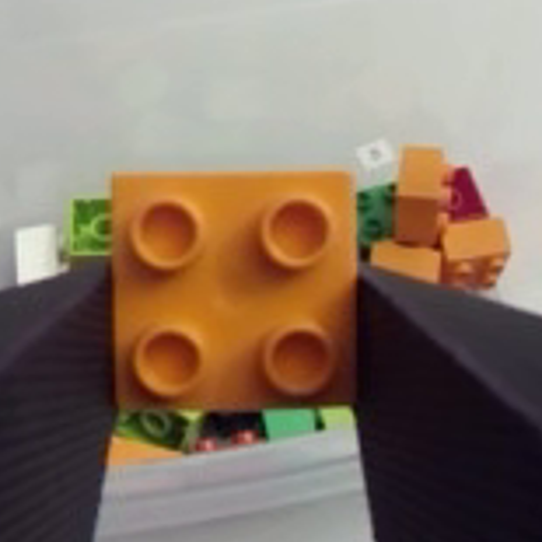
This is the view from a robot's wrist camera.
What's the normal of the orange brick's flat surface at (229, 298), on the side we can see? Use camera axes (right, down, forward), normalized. [0.06, 0.02, -1.00]
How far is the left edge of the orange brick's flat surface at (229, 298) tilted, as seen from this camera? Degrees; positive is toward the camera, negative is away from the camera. 0
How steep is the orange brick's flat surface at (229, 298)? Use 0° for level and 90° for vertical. 28°
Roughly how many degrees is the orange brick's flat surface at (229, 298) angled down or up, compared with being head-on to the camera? Down by 3°
